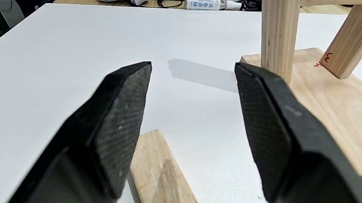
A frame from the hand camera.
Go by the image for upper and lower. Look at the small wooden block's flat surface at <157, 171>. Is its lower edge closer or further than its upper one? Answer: Closer.
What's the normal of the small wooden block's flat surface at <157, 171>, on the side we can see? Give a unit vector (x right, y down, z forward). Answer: [-0.03, -0.60, -0.80]
